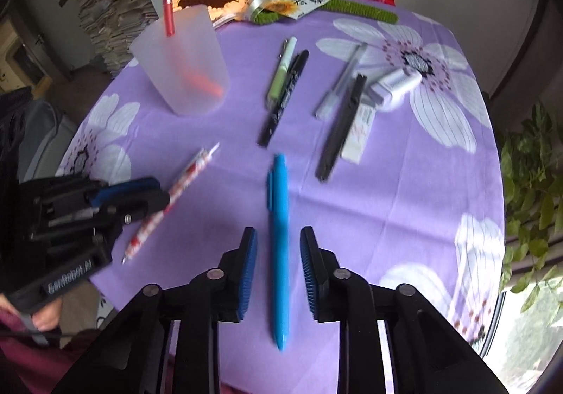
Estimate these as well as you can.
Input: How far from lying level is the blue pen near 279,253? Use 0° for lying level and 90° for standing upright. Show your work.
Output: Ends: upper 276,155; lower 283,350
Axis, lower to upper (right, down, forward): x=-0.04, y=-0.94, z=0.33
Up: x=-0.10, y=-0.32, z=-0.94
Result: 0 degrees
